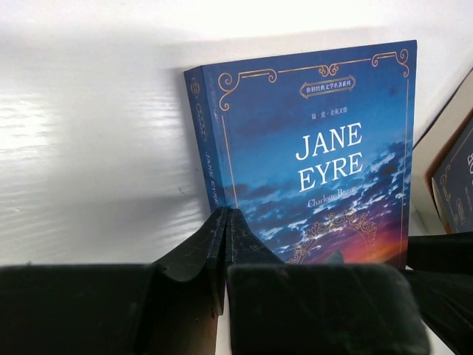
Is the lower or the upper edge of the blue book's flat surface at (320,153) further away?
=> Lower
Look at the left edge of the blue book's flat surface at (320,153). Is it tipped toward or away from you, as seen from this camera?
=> Toward
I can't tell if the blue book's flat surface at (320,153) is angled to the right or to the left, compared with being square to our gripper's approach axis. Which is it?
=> Right
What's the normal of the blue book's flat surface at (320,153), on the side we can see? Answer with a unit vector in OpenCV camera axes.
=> [0.43, 0.24, -0.87]
